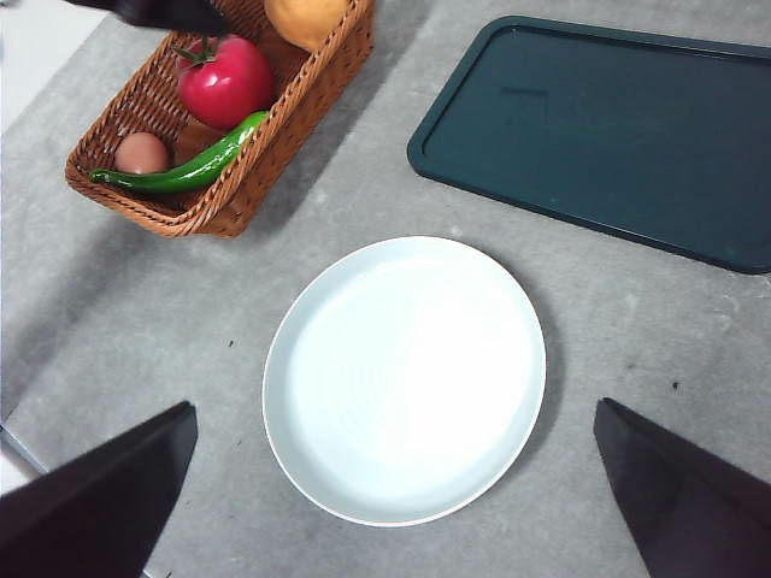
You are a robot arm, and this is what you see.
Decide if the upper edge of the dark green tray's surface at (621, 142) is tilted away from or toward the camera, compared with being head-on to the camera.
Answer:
away from the camera
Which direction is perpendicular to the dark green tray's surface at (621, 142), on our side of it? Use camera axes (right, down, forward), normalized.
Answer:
[-0.34, -0.44, -0.83]
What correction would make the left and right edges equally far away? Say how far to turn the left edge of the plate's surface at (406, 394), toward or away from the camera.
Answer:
turn it toward the camera by 18°
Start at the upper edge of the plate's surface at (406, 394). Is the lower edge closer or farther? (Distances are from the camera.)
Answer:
closer
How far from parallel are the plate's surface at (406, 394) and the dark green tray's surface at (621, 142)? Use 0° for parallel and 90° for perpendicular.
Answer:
1°
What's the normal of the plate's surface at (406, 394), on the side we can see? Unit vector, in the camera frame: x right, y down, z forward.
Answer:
[-0.34, -0.43, -0.84]
